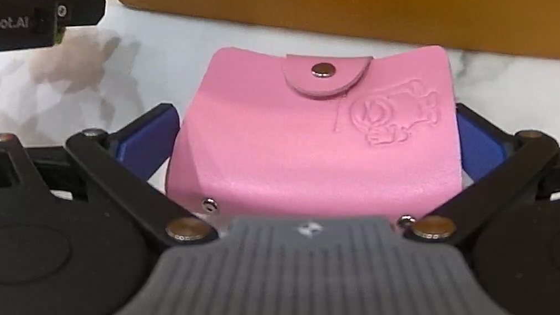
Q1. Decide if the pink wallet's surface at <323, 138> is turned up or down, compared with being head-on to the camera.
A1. Up.

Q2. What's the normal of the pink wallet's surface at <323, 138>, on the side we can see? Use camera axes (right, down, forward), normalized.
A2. x=-0.15, y=-0.48, z=-0.86

